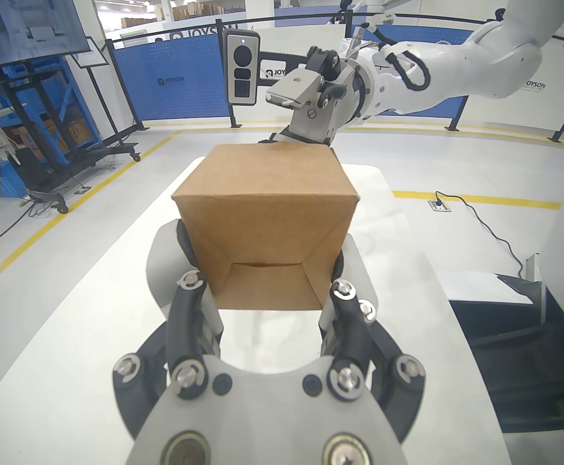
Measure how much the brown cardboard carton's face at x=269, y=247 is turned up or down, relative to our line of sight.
Down by 36°.
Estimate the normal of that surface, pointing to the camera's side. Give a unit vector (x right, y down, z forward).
[0.04, 0.53, -0.84]
